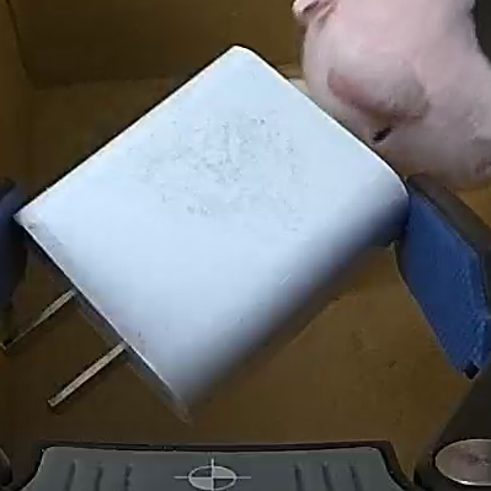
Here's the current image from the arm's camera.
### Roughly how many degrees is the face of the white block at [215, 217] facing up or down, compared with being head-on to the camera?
26 degrees up

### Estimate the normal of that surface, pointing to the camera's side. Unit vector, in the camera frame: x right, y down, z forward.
(0.01, -0.40, -0.92)

